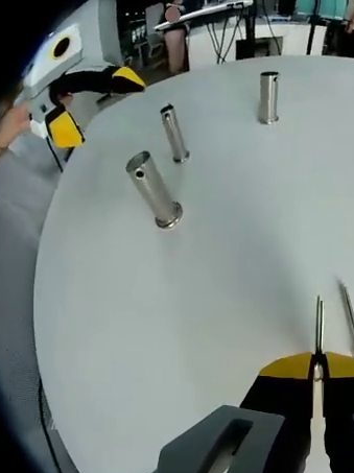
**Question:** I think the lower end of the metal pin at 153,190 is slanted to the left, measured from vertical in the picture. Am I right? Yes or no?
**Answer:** no

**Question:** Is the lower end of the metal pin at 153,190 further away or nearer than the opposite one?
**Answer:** further away

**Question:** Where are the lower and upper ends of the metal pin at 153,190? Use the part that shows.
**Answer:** 174,225 and 134,156

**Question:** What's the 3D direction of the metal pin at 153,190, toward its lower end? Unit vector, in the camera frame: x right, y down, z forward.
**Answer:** x=0.38, y=0.49, z=0.78

